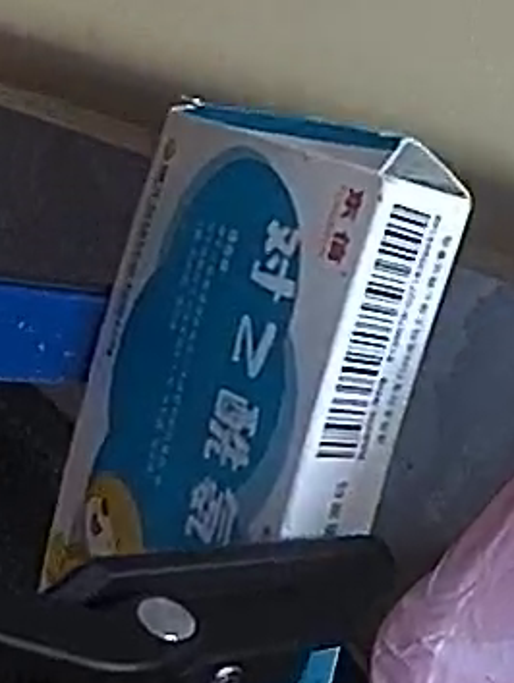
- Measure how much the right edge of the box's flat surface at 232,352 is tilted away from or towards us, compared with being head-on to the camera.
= towards us by 49°
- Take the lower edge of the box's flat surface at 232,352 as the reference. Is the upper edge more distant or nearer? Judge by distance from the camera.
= more distant
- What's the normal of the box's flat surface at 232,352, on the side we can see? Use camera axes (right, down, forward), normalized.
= x=-0.74, y=-0.11, z=-0.66
